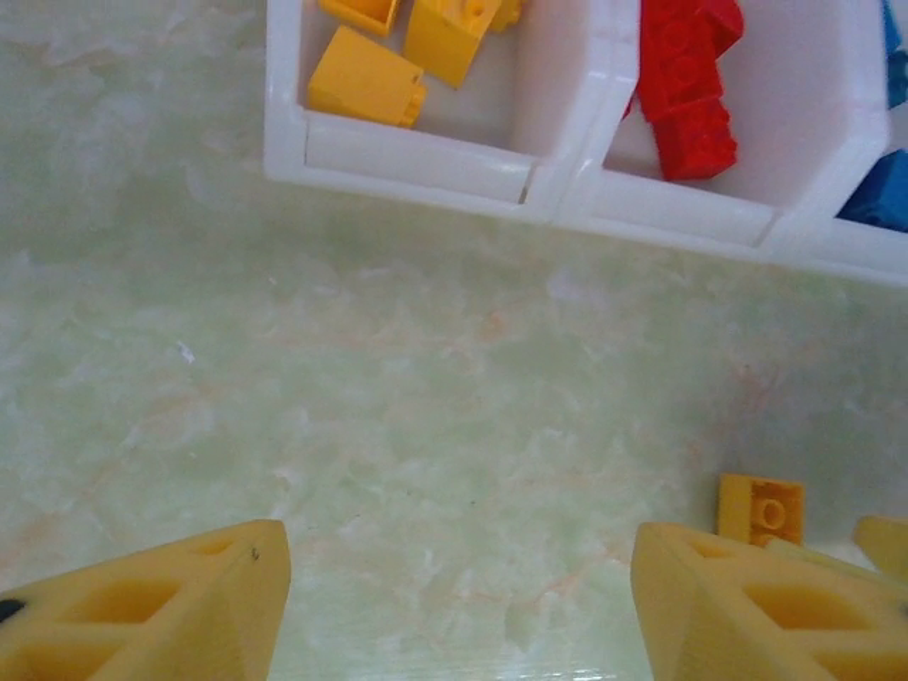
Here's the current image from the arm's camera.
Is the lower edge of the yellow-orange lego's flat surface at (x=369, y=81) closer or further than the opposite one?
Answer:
closer
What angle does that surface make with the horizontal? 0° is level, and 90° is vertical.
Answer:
2°
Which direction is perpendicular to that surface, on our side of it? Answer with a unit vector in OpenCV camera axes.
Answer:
x=0.23, y=-0.12, z=-0.97
